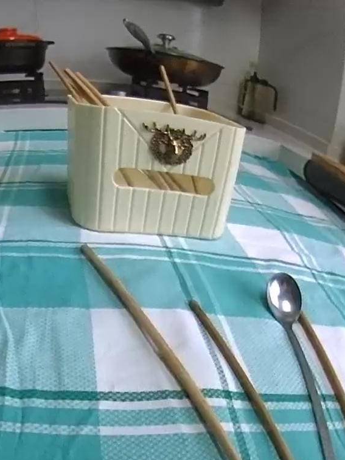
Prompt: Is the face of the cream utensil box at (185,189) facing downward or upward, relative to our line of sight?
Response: Down

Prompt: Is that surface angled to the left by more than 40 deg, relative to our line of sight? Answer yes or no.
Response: No

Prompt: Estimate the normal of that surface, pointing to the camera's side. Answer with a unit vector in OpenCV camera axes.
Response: [0.27, 0.45, -0.85]

